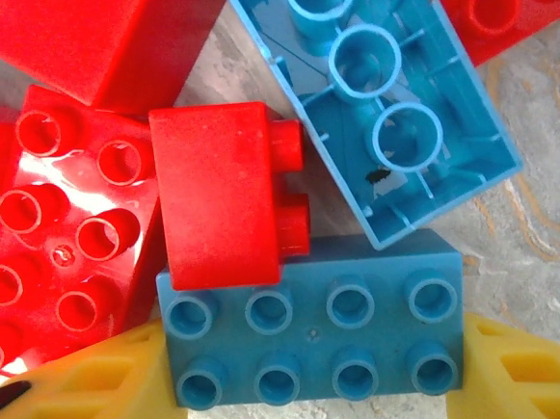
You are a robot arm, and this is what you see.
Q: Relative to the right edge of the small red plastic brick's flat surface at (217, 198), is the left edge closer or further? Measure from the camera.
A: further
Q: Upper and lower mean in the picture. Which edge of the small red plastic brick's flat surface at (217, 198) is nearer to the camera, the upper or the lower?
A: the upper edge
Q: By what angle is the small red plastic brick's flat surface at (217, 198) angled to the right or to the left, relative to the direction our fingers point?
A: 0 degrees
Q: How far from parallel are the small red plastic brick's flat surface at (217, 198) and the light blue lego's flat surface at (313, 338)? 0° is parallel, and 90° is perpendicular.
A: 1 degree
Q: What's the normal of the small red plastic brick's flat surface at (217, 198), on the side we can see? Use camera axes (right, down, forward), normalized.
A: (-0.08, 0.20, -0.98)
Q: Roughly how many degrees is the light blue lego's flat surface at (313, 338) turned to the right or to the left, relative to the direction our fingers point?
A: 0 degrees
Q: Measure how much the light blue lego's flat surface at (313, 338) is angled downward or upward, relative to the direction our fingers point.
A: upward by 17 degrees
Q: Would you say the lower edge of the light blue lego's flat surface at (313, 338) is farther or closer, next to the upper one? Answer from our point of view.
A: farther
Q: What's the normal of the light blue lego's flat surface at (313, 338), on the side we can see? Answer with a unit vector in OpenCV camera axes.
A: (-0.08, 0.17, -0.98)
